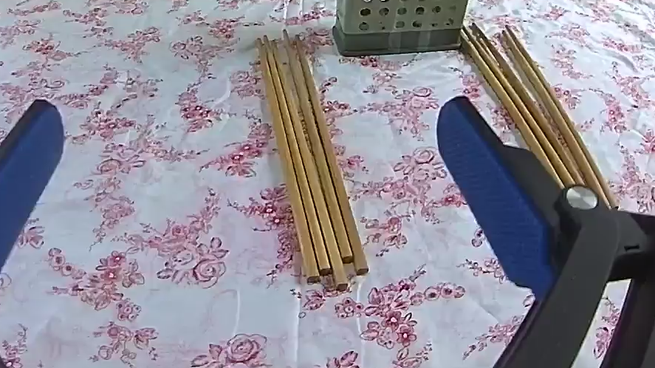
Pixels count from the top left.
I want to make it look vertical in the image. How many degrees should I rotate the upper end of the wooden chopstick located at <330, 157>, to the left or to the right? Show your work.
Ends: upper <297, 38>; lower <363, 274>
Result: Turn it 16 degrees right.
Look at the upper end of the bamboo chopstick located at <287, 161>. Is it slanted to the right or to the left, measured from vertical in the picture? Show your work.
Ends: upper <260, 39>; lower <314, 281>
Result: Left.
